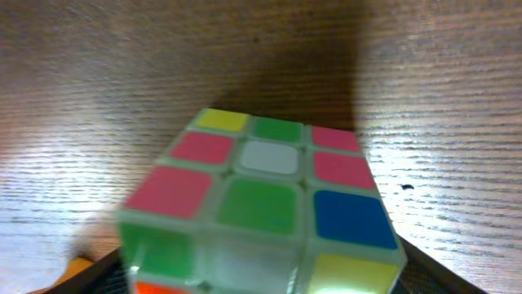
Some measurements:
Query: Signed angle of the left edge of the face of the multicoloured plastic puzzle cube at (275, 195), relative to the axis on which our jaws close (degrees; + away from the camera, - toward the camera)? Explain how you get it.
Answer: Normal (right, down, forward): (0.14, -0.81, -0.57)
Line between the fingertips: (1.00, 0.01, 0.00)
Result: -8
